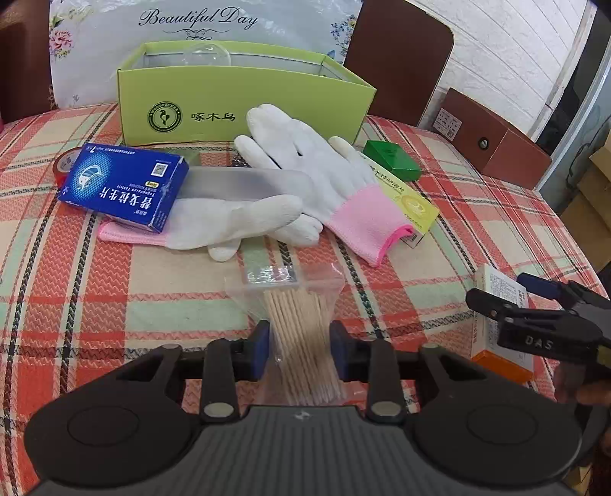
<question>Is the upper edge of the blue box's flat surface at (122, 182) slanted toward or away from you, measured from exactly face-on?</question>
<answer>Away.</answer>
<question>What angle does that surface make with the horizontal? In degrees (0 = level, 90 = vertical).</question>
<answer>26 degrees.</answer>
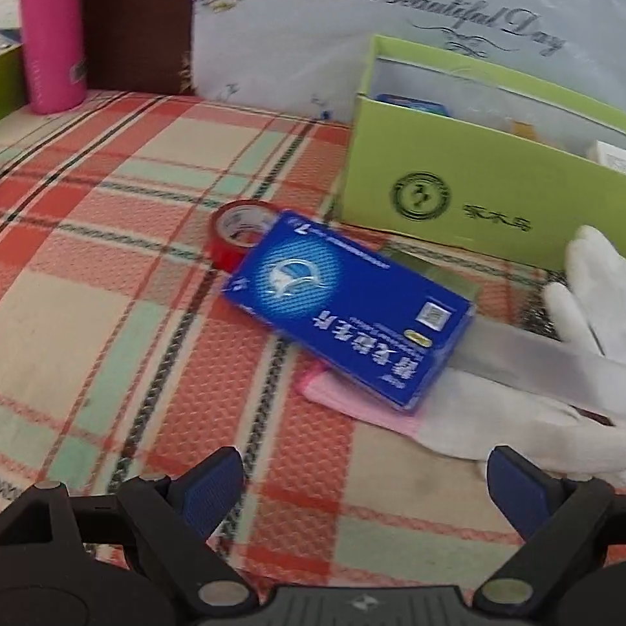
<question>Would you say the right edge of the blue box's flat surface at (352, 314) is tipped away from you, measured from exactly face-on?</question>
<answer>No.</answer>
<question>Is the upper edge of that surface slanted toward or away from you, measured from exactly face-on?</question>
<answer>Away.</answer>
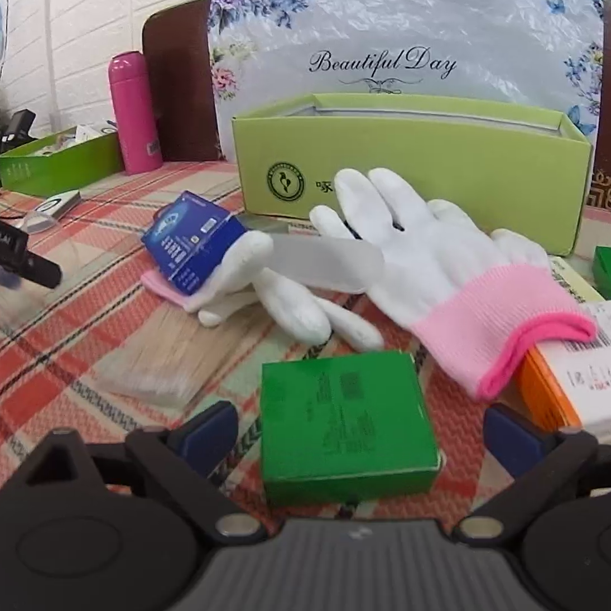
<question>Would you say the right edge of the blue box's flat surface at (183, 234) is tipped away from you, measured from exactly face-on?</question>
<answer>No.</answer>
